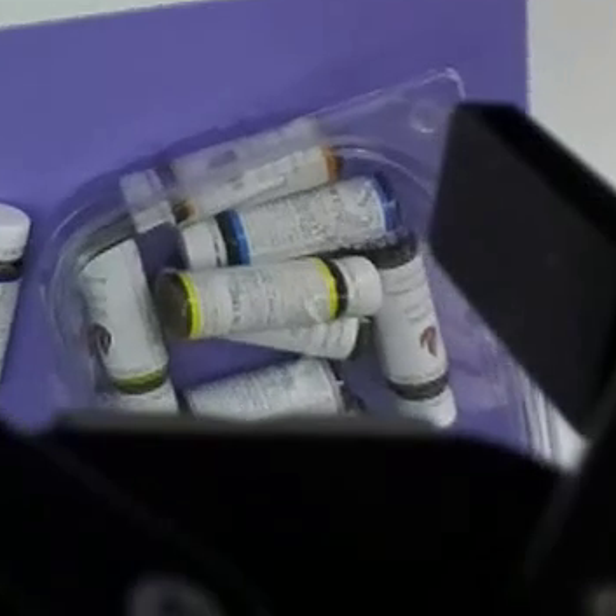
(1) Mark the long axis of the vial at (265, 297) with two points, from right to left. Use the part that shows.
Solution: (379, 282) and (156, 311)
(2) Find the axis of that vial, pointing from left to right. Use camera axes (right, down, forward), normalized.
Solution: [0.85, -0.15, 0.51]
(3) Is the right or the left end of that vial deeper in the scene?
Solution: right
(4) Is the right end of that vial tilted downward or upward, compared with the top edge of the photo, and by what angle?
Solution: 8 degrees up
